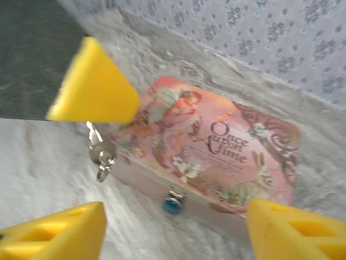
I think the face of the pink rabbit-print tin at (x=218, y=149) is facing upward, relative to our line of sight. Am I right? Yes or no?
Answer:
Yes.
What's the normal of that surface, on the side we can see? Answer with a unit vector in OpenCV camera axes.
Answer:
[0.09, -0.65, -0.76]
